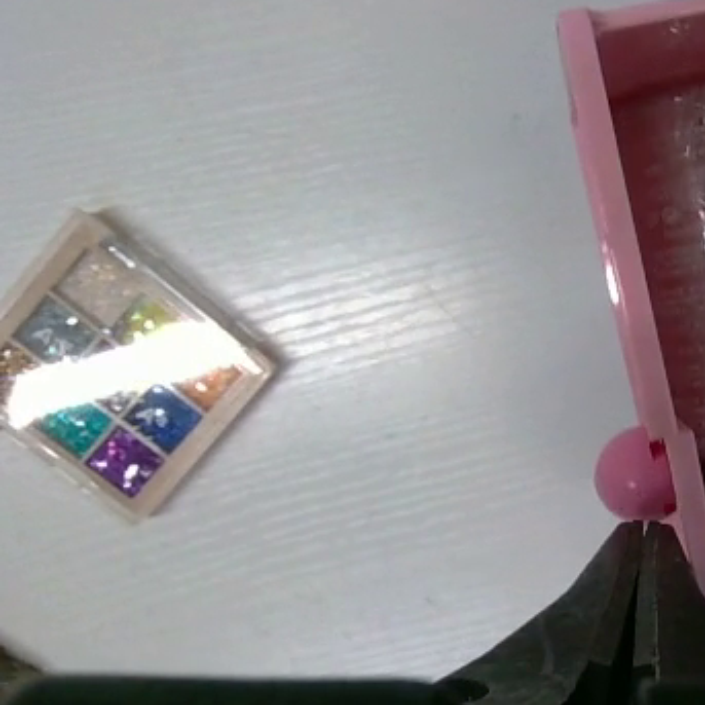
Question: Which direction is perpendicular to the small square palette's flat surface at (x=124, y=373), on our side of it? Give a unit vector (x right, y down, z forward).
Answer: x=-0.26, y=0.11, z=-0.96

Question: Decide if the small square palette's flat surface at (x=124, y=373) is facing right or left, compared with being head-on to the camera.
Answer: Left.

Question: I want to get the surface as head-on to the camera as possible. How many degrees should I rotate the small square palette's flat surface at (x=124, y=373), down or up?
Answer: Turn it 9° up.

